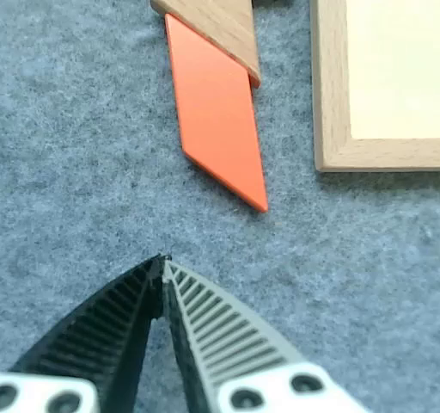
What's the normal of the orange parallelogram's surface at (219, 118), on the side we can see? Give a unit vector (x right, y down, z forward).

(0.07, -0.07, -1.00)

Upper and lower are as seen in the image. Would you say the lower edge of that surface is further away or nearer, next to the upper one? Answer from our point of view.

Nearer

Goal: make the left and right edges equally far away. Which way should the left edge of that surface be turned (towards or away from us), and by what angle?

Turn it away from us by 4 degrees

